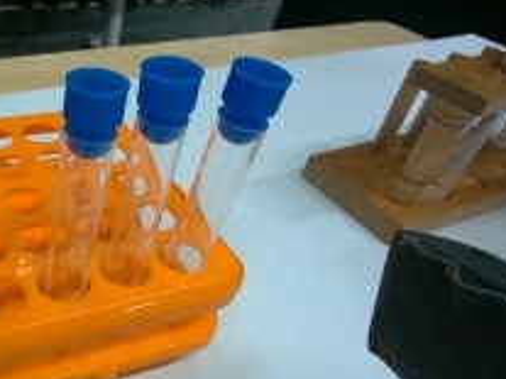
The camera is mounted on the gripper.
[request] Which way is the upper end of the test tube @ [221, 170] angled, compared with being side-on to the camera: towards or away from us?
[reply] Towards
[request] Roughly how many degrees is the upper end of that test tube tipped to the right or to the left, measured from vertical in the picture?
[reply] 23° right
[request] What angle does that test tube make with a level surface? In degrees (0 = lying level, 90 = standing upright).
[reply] 85°
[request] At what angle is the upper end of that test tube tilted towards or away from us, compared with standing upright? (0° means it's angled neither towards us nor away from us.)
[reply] 2° towards
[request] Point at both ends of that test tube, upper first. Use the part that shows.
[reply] [268, 61] and [178, 270]
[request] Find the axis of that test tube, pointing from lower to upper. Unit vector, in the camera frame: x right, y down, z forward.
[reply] (0.35, -0.74, -0.57)
